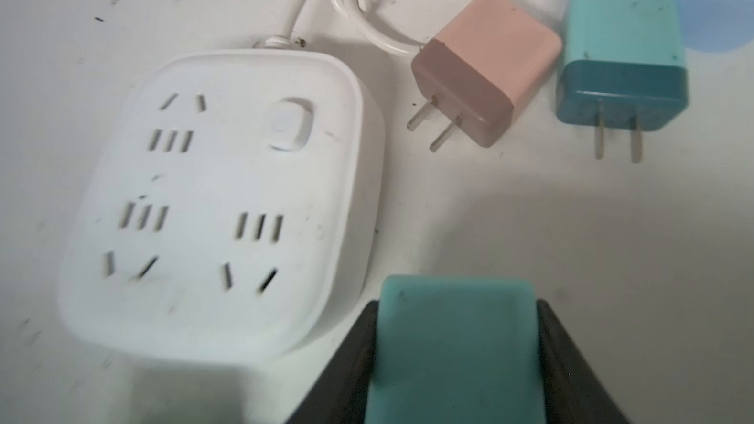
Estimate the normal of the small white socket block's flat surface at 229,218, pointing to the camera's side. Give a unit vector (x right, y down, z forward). (-0.32, -0.11, -0.94)
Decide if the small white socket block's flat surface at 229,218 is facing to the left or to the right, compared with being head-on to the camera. left
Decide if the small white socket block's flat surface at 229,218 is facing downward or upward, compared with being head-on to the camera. up
